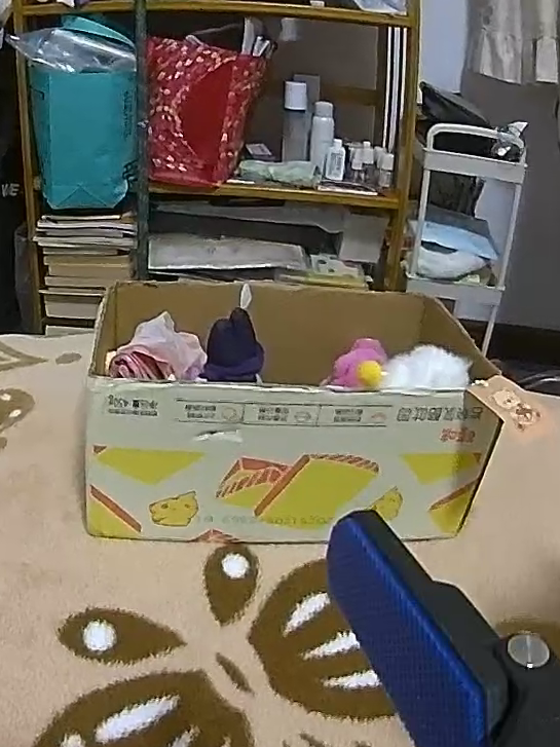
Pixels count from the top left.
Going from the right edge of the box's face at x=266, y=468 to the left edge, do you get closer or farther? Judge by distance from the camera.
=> closer
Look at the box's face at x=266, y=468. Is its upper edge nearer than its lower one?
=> yes
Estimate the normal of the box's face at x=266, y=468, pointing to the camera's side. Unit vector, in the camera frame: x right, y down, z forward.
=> (0.17, 0.51, -0.84)
